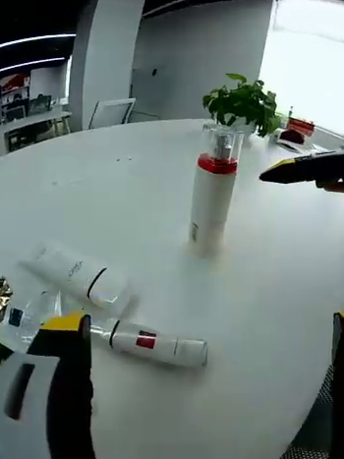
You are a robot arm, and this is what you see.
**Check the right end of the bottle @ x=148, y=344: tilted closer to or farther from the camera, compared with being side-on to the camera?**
closer

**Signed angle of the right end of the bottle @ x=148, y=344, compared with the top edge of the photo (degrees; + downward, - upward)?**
16

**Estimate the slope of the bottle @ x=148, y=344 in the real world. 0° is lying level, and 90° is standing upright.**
1°

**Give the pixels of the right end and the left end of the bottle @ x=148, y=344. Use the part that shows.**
x=207, y=358 and x=91, y=323

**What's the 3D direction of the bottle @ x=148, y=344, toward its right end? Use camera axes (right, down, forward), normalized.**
(0.96, 0.21, -0.18)

